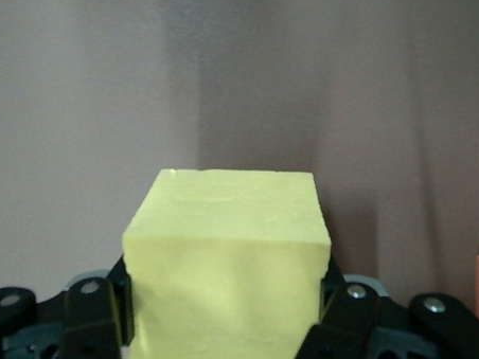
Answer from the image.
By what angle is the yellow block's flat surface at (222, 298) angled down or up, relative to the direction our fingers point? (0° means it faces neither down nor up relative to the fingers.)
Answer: Down by 9°.
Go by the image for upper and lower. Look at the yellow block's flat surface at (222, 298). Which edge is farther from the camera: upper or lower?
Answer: Lower.
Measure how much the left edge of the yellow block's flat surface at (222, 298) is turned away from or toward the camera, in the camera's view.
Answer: Away by 4°.
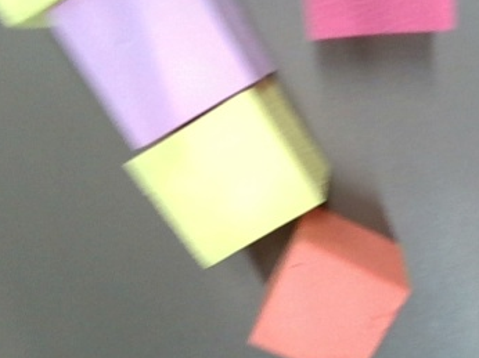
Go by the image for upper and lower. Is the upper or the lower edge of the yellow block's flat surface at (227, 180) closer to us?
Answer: Upper.
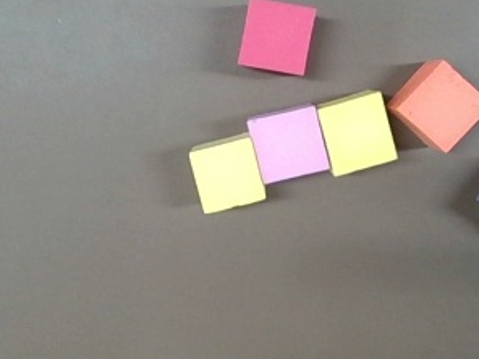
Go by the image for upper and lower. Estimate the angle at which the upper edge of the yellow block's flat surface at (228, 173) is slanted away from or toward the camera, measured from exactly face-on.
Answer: Toward by 8°.
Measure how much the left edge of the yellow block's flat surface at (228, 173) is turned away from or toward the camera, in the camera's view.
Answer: Away by 2°.
